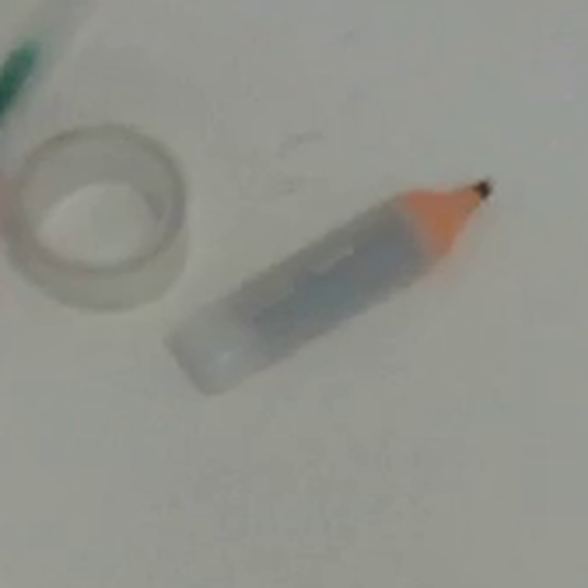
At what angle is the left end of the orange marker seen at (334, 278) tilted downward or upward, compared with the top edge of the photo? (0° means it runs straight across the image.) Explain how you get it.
Ends: left (184, 370); right (490, 184)
Result: 31° downward
